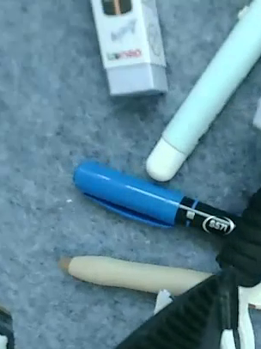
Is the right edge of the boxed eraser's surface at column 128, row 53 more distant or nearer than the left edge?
Nearer

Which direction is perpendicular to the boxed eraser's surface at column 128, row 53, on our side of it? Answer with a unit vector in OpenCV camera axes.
x=-0.36, y=0.20, z=-0.91

